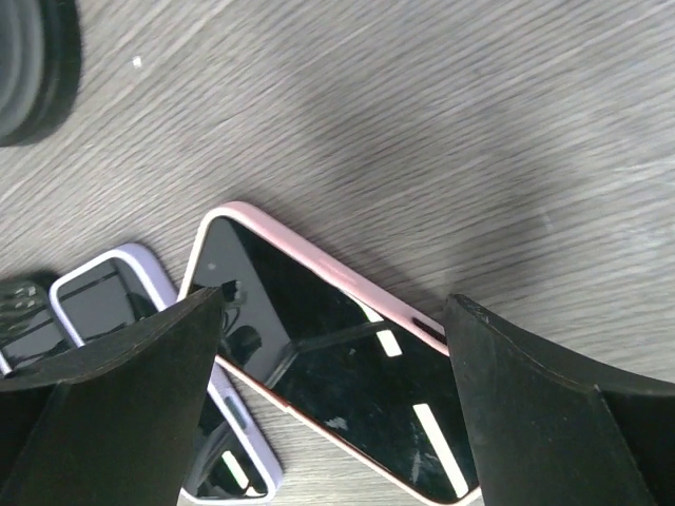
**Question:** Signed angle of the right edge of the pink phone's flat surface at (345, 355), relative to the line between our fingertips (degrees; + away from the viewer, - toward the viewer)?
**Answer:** -19

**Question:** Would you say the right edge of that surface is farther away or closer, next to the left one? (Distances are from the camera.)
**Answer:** closer

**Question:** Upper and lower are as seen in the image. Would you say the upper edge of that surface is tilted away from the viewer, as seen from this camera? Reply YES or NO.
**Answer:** NO

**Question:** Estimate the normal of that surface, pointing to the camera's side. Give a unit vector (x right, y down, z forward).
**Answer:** [-0.33, 0.37, -0.87]

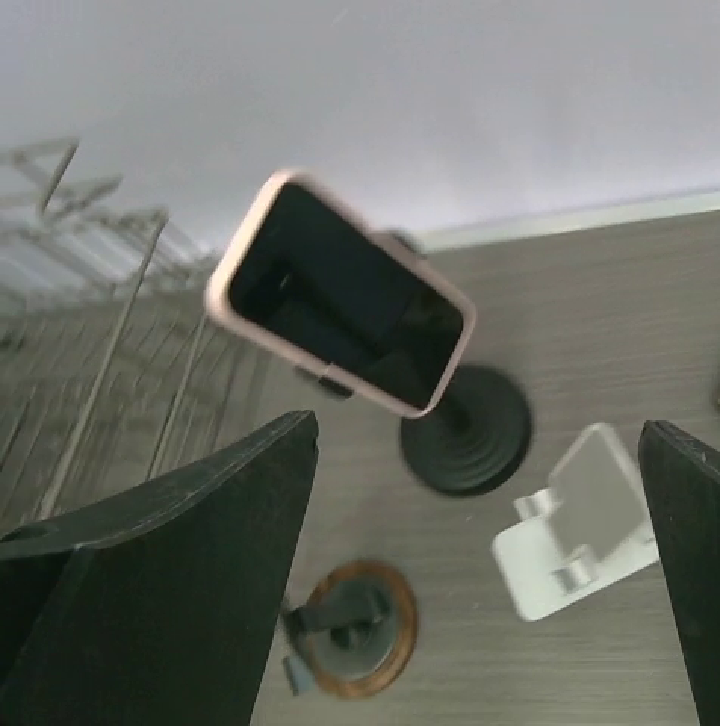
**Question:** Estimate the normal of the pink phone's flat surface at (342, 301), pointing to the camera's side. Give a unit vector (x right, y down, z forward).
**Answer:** [0.59, 0.23, -0.78]

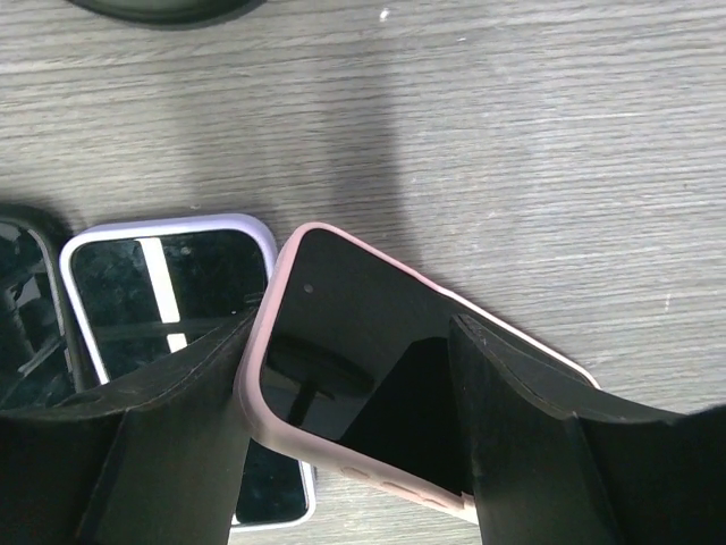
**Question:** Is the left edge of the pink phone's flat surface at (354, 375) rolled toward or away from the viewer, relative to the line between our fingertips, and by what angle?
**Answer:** toward the viewer by 34 degrees

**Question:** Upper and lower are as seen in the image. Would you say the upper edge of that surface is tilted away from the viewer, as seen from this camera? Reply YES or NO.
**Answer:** YES

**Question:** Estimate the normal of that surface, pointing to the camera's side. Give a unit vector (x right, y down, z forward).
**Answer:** [0.57, -0.54, -0.62]

